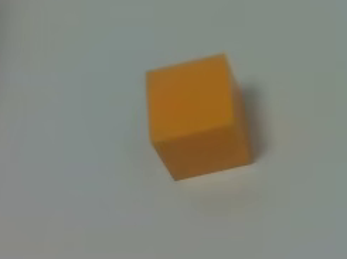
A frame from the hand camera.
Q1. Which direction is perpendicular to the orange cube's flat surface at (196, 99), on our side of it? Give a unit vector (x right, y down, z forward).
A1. x=-0.27, y=-0.52, z=-0.81

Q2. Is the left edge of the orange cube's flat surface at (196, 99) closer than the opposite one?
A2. no

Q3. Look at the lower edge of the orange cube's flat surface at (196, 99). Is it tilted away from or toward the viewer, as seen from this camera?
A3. toward

